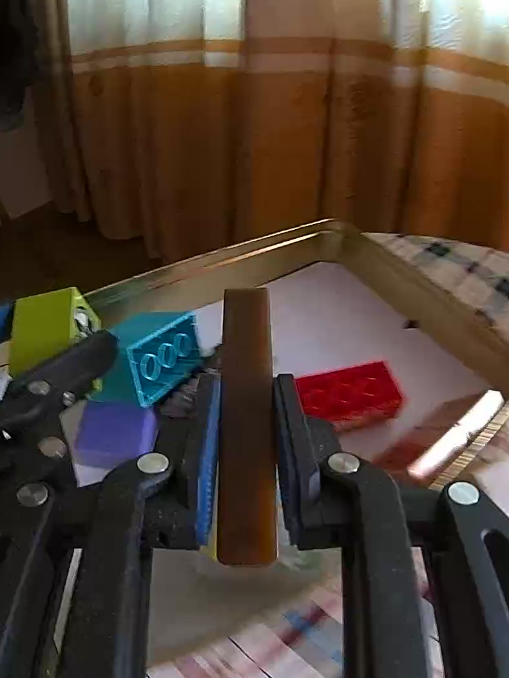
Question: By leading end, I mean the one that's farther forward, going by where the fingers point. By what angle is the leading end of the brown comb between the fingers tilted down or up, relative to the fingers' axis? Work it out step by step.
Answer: Ends: upper <247, 288>; lower <247, 565>
Axis, lower to upper (right, down, forward): (-0.01, -0.87, 0.49)
Fingers: (-0.03, -0.39, 0.92)
Result: up by 38 deg

